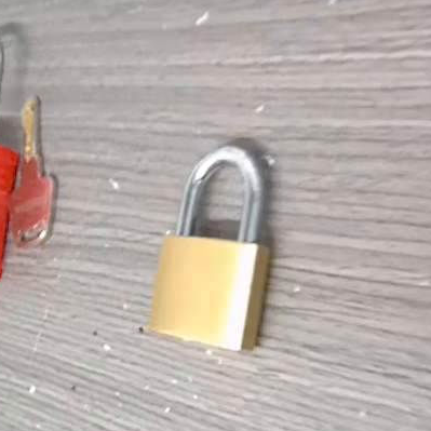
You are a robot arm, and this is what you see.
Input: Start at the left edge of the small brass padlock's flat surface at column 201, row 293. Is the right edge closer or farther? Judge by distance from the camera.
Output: Closer.
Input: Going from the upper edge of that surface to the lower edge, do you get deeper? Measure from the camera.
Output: Nope.
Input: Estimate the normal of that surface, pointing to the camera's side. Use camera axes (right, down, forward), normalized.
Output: x=-0.64, y=-0.20, z=-0.74
